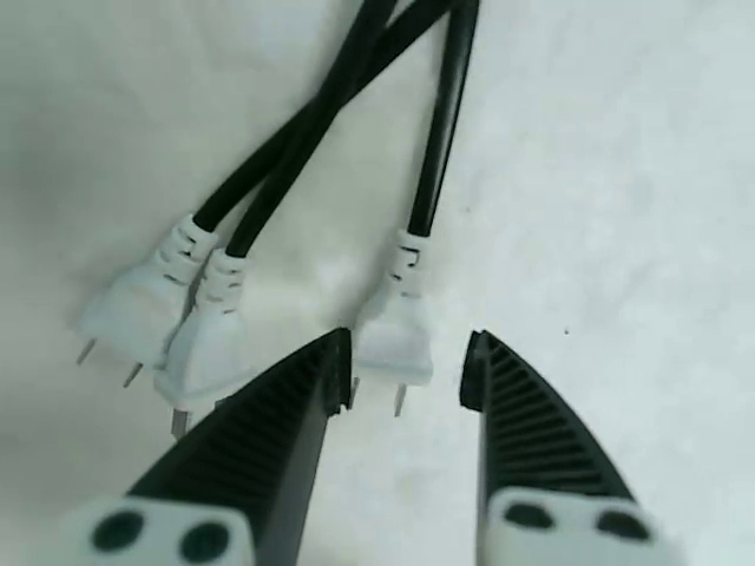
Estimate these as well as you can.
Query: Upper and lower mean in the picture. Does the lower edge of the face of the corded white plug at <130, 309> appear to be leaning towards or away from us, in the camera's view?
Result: Away.
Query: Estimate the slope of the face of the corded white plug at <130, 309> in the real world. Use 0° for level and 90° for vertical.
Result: 18 degrees.
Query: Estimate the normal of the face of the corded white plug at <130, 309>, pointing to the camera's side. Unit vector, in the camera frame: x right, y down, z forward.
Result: [0.02, 0.26, -0.97]
